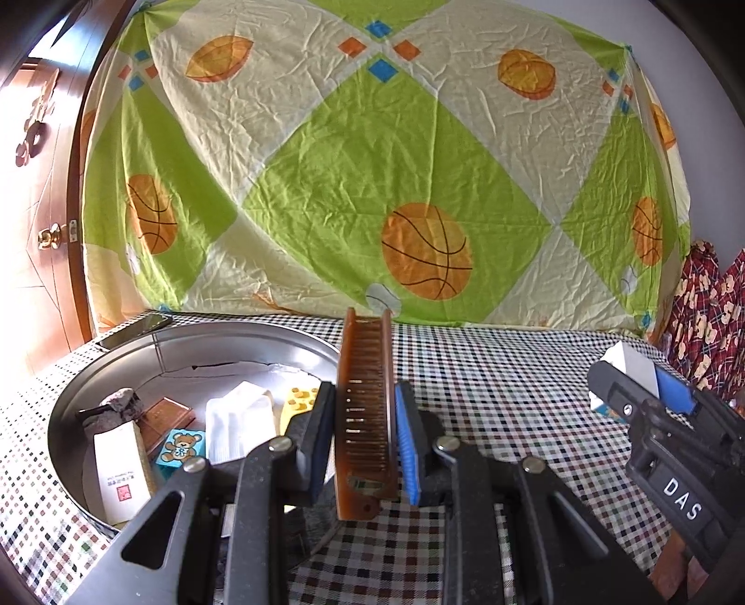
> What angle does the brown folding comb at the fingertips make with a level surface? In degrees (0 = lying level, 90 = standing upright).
31°
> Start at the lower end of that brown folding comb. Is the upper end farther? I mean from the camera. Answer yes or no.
Yes
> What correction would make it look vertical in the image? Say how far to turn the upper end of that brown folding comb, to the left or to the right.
Turn it to the left by 1°
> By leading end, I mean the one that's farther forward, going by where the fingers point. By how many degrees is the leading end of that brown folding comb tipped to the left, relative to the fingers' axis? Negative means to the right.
-1
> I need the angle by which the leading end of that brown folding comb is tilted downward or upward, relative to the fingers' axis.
Upward by 37°
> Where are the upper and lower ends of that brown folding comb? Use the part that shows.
[366, 308] and [363, 520]
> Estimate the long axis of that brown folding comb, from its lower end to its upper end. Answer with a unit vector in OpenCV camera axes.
x=-0.01, y=-0.75, z=0.66
